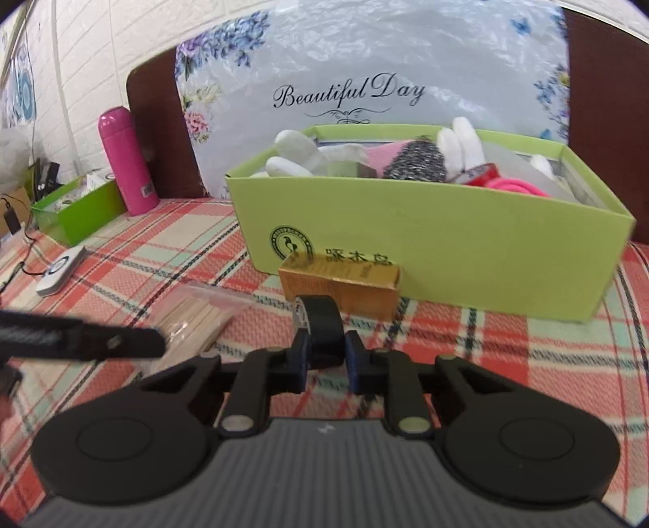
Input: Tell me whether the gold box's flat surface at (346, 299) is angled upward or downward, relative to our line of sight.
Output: Downward.
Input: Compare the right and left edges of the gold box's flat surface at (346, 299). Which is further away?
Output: The left edge.
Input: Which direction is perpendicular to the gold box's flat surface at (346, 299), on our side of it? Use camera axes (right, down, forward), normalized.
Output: (-0.40, 0.55, -0.73)
